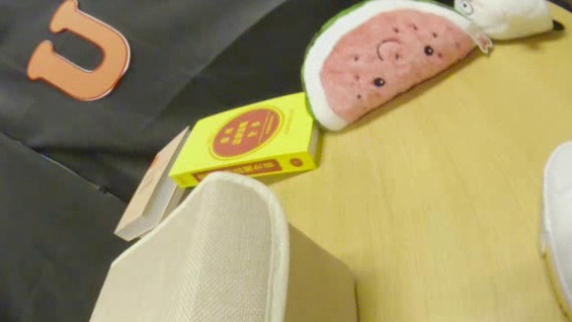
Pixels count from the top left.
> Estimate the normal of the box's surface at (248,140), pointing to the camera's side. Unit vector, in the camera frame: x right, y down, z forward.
[-0.39, -0.64, -0.66]
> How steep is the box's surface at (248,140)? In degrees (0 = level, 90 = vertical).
20°
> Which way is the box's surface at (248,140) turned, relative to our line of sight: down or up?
up
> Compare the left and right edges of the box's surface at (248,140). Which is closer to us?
right
